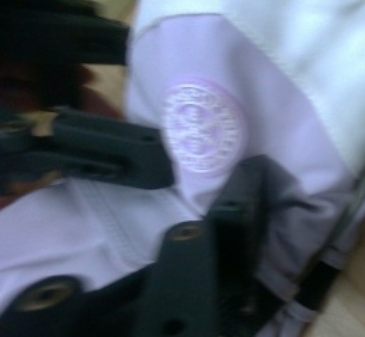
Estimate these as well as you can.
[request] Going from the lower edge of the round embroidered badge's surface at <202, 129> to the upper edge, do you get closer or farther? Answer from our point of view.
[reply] closer
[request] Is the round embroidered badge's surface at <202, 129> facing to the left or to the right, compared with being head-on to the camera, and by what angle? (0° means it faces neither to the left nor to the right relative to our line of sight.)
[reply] left by 16°
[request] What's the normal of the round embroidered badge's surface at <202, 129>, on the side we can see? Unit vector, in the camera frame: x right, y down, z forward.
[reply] x=-0.33, y=0.32, z=-0.89
